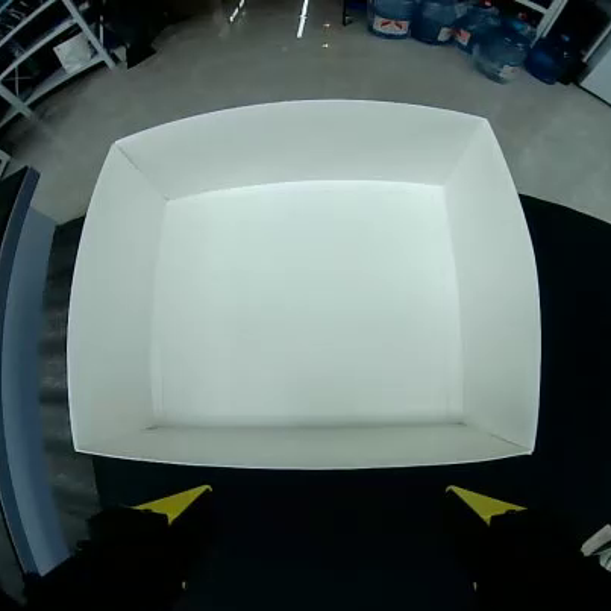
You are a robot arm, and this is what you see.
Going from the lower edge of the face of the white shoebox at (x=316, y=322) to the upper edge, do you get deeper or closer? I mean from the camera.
deeper
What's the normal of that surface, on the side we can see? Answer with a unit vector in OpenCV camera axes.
[-0.07, -0.20, -0.98]
